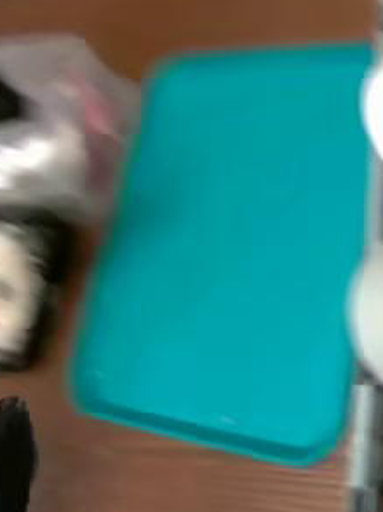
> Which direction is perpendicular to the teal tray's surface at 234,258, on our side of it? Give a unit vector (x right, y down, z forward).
x=-0.54, y=-0.28, z=-0.79
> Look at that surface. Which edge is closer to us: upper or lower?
lower
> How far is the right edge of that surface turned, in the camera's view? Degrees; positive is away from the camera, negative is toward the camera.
-30
